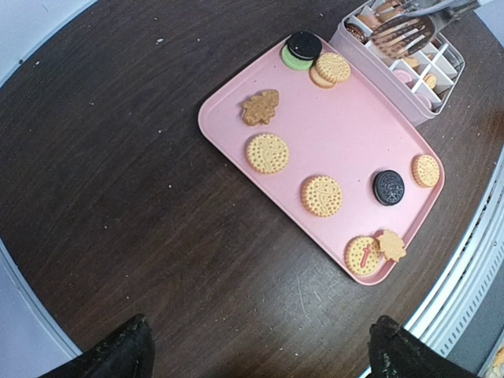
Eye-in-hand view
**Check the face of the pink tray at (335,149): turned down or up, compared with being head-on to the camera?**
Up.

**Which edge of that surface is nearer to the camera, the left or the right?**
Left.

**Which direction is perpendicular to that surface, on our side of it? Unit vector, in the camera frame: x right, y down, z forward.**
x=0.10, y=-0.15, z=-0.98

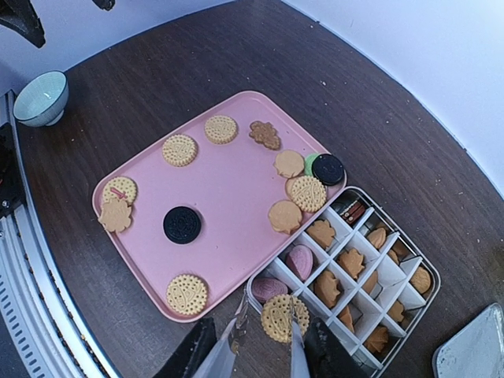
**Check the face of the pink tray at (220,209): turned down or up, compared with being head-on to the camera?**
Up.

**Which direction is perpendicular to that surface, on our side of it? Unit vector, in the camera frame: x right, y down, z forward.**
x=0.09, y=-0.42, z=-0.90

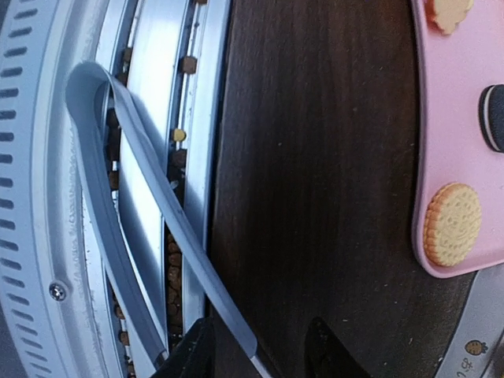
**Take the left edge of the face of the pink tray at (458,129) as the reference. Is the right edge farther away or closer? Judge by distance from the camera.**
Farther away.

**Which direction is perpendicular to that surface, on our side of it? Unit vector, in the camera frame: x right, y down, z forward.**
x=0.12, y=0.12, z=-0.99

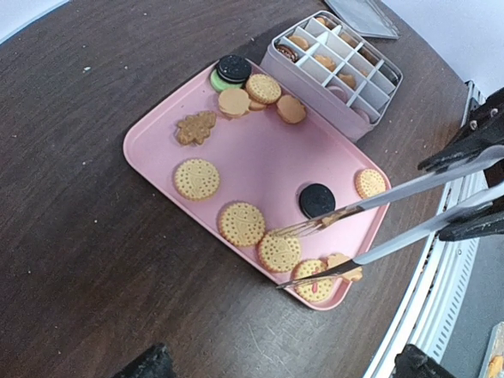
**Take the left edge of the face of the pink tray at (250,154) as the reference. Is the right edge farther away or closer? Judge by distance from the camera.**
Farther away.

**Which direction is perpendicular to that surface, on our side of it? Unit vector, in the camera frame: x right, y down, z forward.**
x=0.27, y=-0.35, z=-0.90

